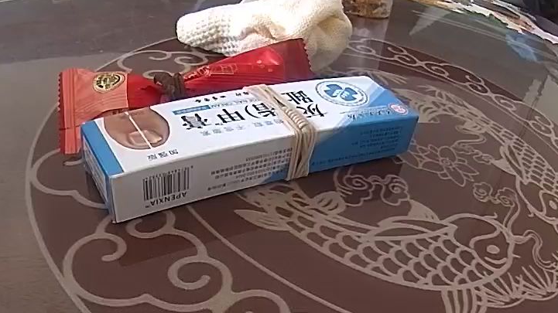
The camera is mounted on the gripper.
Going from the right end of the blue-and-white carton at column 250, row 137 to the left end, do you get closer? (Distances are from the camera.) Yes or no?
yes

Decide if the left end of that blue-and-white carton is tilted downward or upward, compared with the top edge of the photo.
down

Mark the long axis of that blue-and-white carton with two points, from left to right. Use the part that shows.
column 86, row 180 and column 416, row 108

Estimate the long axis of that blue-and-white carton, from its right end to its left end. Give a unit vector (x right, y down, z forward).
x=-0.83, y=0.21, z=-0.51

